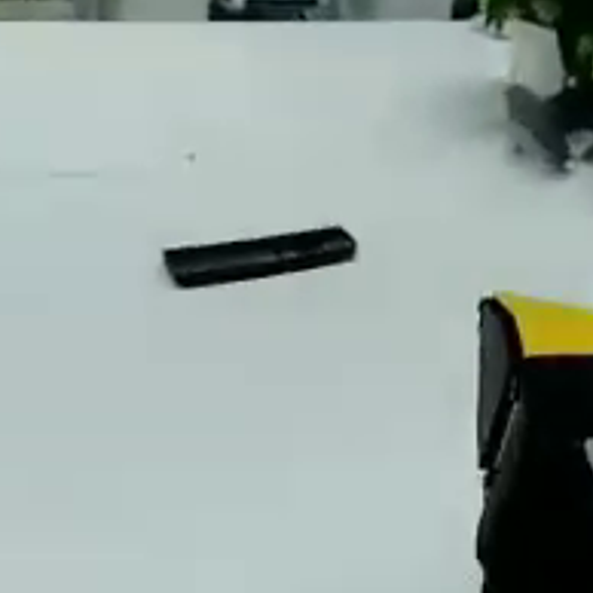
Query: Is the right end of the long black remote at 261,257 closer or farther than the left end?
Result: Farther.
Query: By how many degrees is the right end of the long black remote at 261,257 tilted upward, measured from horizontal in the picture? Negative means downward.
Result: 9
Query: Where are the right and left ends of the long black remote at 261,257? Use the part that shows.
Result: 355,241 and 166,270
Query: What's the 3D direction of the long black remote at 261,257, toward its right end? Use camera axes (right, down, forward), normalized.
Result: (0.88, -0.16, 0.45)
